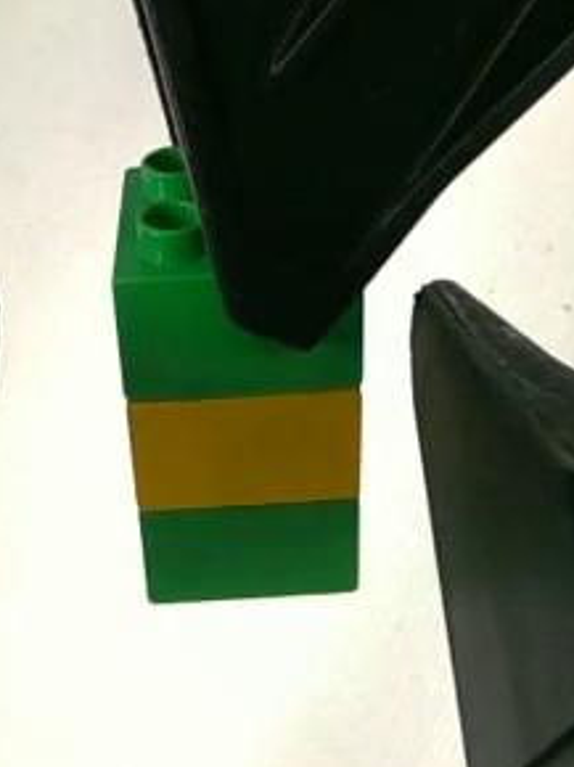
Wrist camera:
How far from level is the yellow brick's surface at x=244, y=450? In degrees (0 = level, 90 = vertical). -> 38 degrees
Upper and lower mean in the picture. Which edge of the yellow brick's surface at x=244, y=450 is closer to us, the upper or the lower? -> upper
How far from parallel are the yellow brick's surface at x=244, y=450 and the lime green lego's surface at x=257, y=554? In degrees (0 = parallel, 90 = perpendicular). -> 1 degree
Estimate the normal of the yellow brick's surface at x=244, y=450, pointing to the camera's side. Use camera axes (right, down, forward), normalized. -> [0.02, 0.61, -0.79]
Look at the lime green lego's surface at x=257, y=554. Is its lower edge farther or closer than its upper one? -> farther
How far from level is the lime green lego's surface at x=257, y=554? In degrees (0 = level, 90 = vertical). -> 39 degrees
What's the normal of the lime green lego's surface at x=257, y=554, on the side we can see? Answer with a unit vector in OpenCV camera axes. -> [0.02, 0.62, -0.78]
